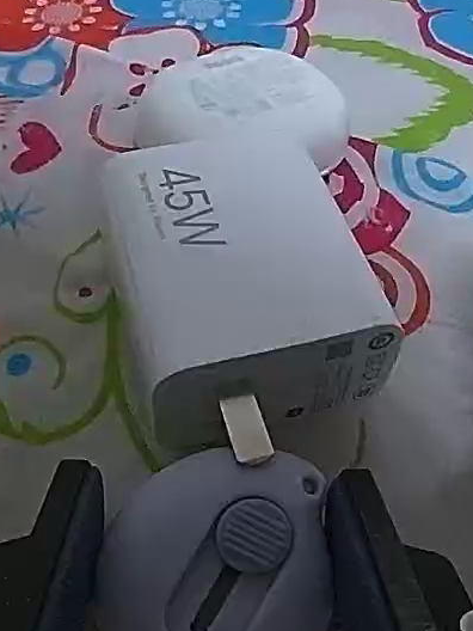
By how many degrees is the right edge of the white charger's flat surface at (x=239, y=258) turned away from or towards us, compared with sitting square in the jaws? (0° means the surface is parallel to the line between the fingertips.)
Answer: 0 degrees.
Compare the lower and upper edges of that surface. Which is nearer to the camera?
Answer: The lower edge.
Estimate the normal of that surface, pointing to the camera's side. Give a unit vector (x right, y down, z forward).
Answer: (0.04, -0.61, -0.79)
